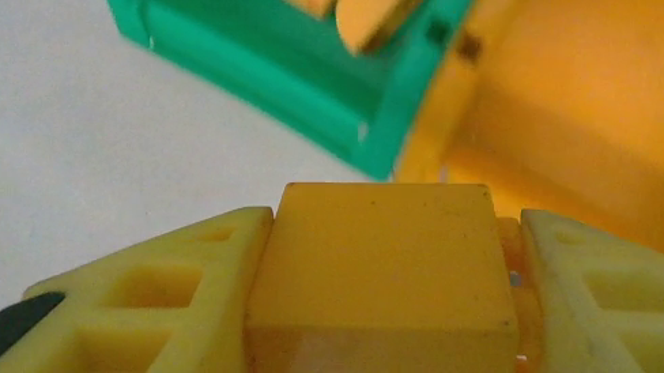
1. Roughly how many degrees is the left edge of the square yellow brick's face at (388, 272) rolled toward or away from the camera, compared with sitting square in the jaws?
0°
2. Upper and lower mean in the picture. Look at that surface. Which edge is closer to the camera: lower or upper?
Lower
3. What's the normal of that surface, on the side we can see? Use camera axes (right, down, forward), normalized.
x=-0.05, y=-0.78, z=-0.63
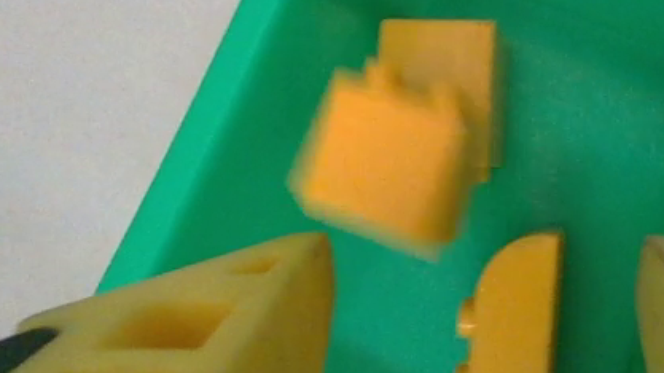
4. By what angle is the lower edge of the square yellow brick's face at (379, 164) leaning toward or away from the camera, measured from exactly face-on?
Away by 3°
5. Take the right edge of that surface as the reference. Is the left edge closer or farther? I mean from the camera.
Farther
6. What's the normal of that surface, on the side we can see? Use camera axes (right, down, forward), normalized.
x=-0.34, y=0.08, z=-0.94
